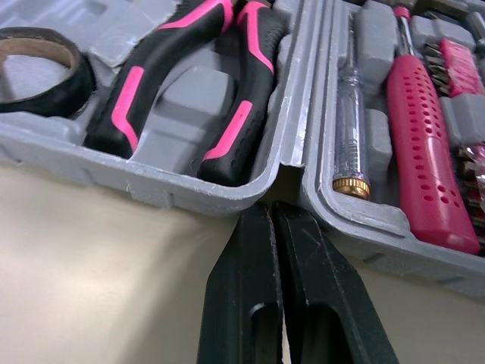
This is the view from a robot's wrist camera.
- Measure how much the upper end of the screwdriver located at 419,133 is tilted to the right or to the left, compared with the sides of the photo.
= 10 degrees to the left.
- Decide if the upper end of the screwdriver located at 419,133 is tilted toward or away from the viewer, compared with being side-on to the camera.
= Away from the viewer.
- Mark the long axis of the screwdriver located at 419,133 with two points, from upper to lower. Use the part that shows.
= 397,7 and 440,255
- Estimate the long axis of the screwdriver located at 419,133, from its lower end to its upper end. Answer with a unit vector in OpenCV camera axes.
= x=0.22, y=-0.79, z=0.57
